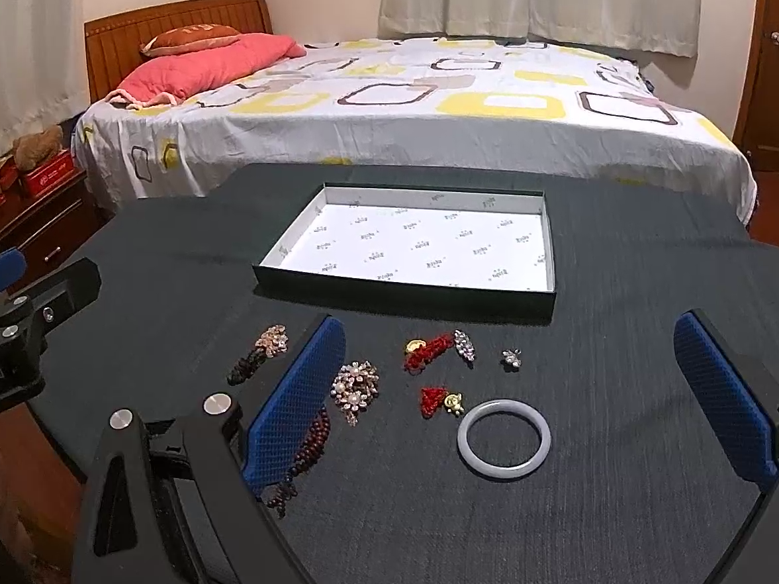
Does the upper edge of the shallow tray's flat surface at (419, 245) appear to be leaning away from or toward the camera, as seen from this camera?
Away.
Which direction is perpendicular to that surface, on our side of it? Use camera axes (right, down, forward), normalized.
x=-0.13, y=-0.74, z=-0.66
